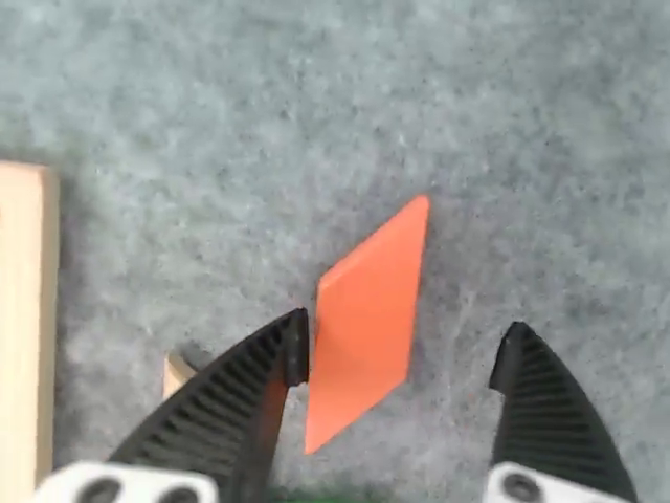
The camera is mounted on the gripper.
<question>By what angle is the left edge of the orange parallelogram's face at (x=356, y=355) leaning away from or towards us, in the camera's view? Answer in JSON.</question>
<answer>{"direction": "towards", "degrees": 9}</answer>
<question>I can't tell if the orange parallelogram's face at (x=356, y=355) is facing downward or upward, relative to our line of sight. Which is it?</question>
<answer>Down.</answer>
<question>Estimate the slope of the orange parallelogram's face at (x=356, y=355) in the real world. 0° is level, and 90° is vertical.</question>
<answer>4 degrees.</answer>
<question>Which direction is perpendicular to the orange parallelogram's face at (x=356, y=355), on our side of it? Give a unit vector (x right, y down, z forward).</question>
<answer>(0.10, 0.27, -0.96)</answer>
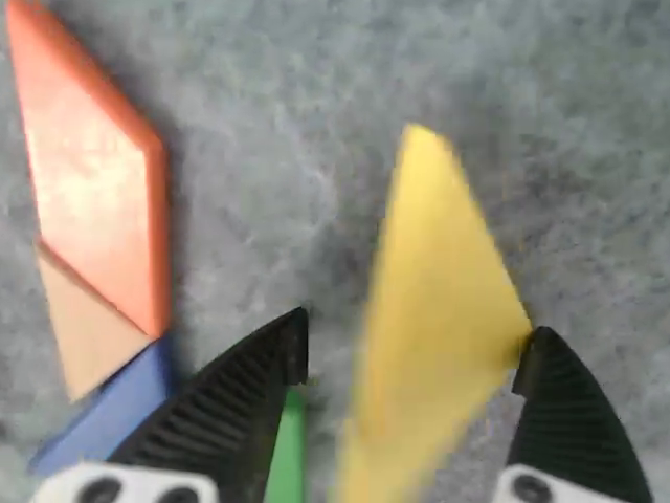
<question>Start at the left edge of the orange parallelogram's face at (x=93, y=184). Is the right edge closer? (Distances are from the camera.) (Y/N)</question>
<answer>Y</answer>
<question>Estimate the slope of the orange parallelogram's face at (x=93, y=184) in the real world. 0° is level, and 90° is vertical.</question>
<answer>5 degrees.</answer>
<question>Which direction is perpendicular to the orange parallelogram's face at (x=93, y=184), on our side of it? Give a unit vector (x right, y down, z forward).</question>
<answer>(-0.12, 0.45, -0.88)</answer>
